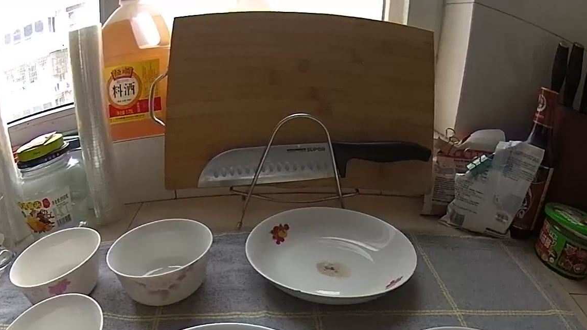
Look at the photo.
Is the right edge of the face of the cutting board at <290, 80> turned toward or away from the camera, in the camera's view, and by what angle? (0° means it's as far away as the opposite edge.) away by 4°
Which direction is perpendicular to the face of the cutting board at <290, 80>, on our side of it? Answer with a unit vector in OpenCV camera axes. x=0.07, y=-0.06, z=-1.00
